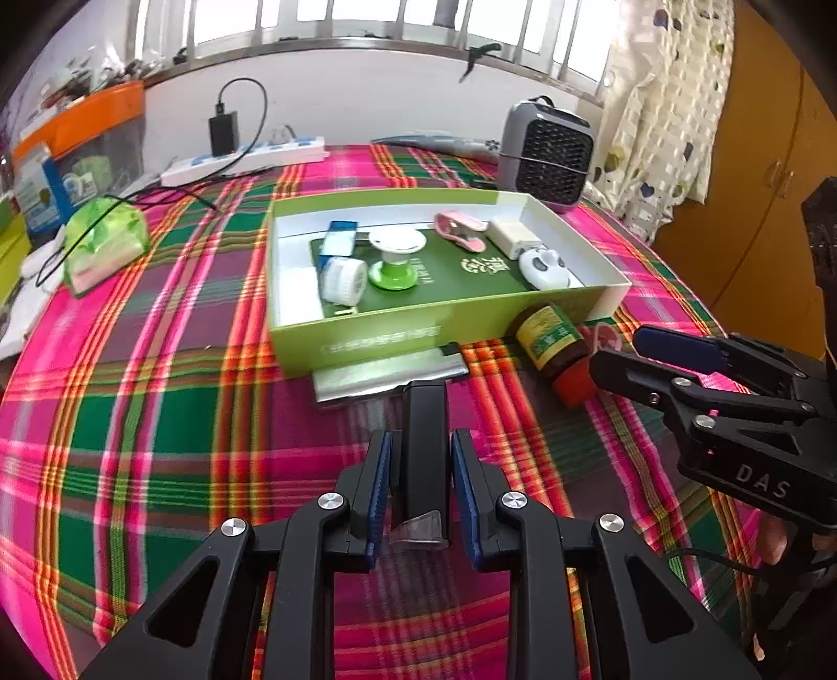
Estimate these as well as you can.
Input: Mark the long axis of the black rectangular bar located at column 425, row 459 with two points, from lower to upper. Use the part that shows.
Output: column 416, row 539 and column 432, row 379
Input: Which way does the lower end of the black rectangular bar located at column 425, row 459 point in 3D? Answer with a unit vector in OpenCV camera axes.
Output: x=-0.10, y=0.77, z=-0.64
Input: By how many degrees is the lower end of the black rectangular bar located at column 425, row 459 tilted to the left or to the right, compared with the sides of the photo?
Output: To the left by 6°.
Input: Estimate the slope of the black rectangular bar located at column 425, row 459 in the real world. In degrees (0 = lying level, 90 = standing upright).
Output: 4°.
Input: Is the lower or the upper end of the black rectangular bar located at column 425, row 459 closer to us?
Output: The lower end.
